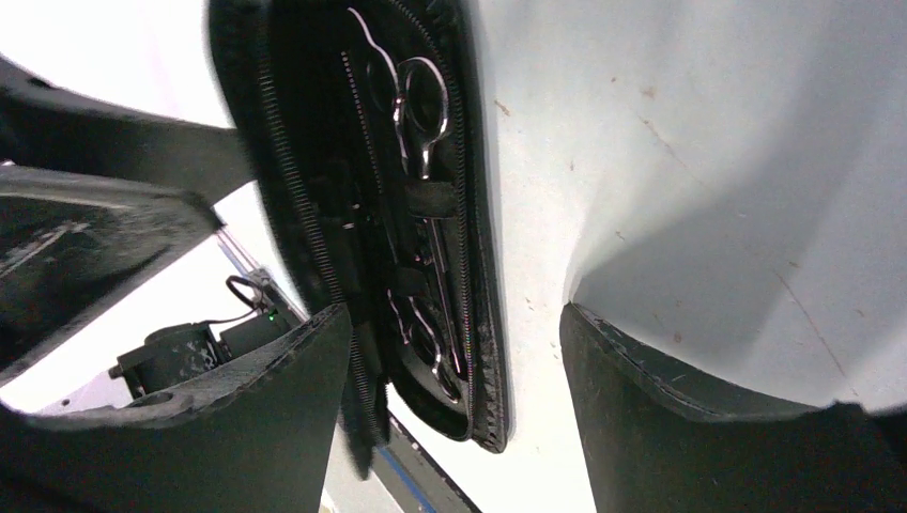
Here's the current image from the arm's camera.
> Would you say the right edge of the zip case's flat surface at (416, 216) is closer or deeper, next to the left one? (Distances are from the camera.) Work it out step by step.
Normal (right, down, forward): x=-0.70, y=0.40, z=-0.58
Result: Closer
